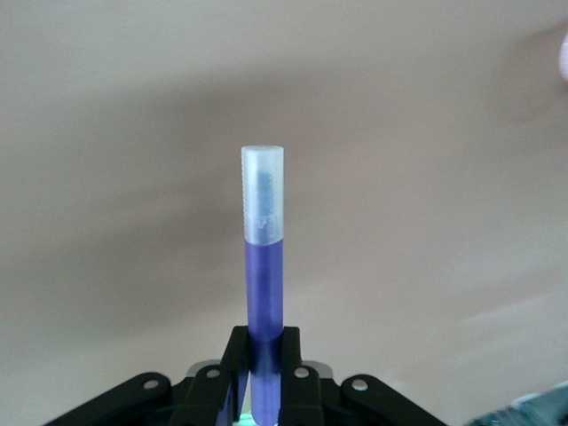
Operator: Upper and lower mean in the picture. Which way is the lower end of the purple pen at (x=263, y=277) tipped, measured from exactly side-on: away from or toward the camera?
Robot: away from the camera
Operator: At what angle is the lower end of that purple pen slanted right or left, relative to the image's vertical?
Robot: 1 degree right
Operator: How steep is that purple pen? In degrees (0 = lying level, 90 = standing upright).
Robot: 17 degrees
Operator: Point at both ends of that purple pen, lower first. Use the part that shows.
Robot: (x=266, y=425) and (x=261, y=145)
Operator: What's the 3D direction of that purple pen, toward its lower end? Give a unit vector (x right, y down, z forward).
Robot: x=0.01, y=0.98, z=0.19
